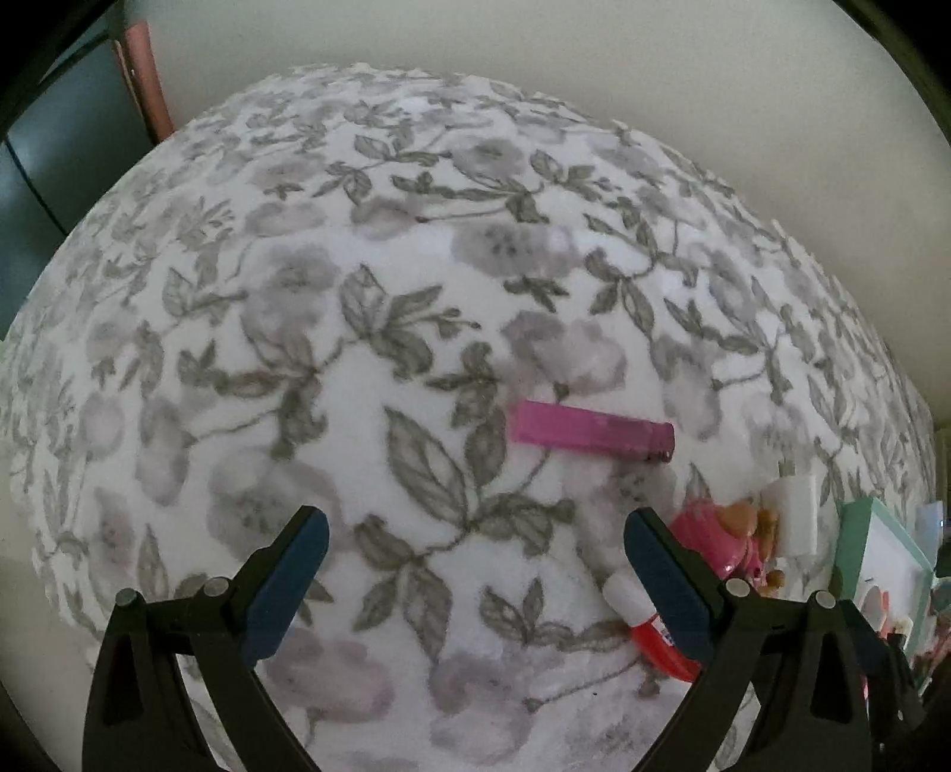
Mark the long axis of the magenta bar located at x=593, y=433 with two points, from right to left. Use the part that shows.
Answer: x=674, y=447 and x=511, y=419
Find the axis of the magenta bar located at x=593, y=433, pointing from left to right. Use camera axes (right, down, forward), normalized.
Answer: x=0.99, y=0.17, z=-0.01
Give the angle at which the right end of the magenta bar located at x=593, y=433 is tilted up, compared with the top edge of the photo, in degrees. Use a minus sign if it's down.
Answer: -9
